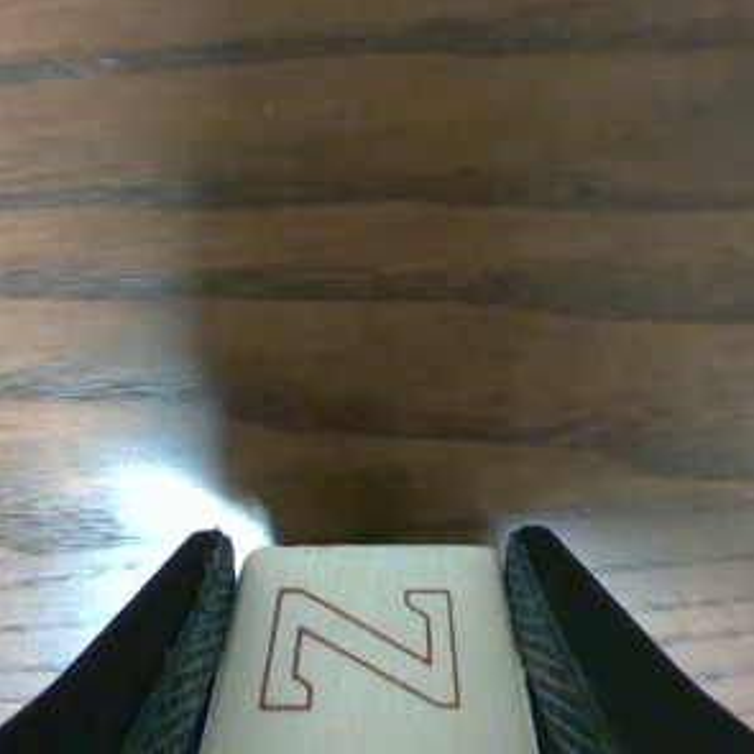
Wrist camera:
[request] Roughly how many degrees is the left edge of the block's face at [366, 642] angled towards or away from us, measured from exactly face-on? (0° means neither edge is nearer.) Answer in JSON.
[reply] {"direction": "towards", "degrees": 2}
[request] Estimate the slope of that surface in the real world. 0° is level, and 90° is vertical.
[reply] 77 degrees
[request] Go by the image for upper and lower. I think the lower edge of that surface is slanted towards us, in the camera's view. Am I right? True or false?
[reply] true
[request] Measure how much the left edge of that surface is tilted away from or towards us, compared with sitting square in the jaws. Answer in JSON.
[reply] {"direction": "towards", "degrees": 1}
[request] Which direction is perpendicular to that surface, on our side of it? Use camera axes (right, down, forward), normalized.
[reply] x=0.03, y=-0.87, z=-0.49
